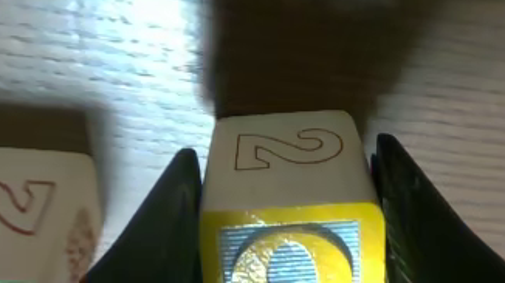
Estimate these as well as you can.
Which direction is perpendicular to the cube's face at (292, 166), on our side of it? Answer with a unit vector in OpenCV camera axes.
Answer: (-0.08, -0.85, -0.51)
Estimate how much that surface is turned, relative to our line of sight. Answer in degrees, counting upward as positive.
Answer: 56
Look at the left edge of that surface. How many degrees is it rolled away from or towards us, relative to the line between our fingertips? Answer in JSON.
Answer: {"direction": "away", "degrees": 4}
